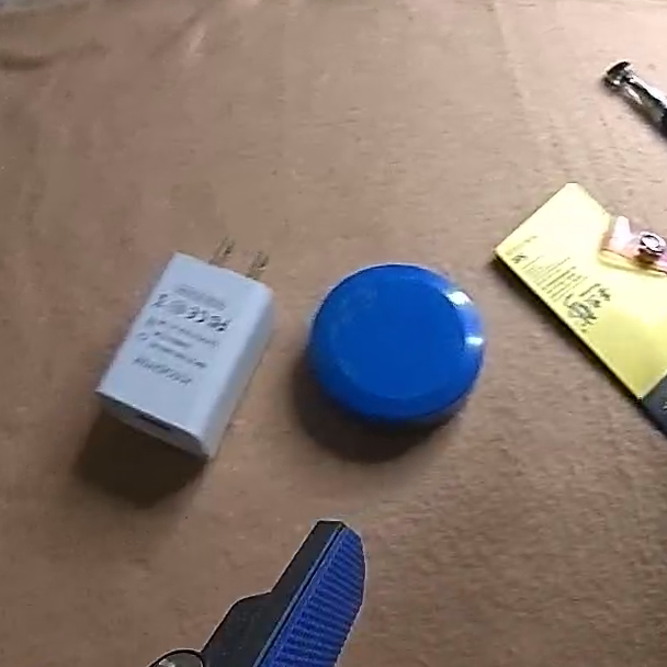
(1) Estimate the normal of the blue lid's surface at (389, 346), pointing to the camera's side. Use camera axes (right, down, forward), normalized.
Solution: [0.00, -0.47, -0.88]
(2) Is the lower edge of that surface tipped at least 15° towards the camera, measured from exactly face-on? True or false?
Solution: True.
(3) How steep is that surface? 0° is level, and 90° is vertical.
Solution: 2°.
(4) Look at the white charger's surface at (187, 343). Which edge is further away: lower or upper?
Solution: Upper.
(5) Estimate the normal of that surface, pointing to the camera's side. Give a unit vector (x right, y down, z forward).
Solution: [0.00, -0.46, -0.89]
